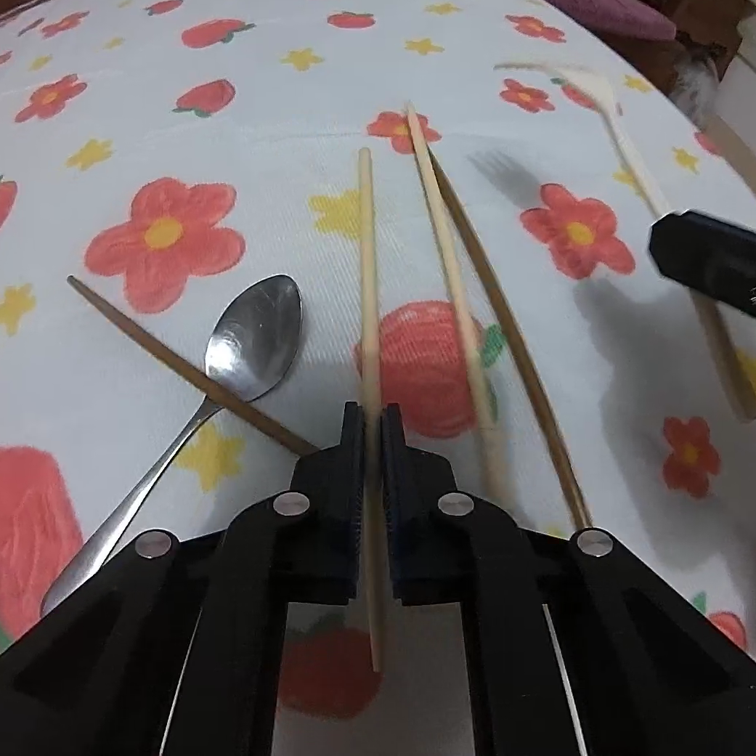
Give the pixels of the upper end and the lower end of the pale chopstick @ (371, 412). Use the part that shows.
(366, 148) and (377, 672)
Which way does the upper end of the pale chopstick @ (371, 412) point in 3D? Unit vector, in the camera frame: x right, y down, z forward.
(-0.03, -0.93, 0.36)
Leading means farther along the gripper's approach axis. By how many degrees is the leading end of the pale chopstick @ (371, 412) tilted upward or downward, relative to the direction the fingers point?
up by 44°
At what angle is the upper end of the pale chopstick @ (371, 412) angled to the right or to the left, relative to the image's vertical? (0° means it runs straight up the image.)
left by 1°
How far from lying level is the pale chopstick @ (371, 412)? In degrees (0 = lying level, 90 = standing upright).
0°
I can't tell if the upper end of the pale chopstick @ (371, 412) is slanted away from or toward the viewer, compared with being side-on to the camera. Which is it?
away
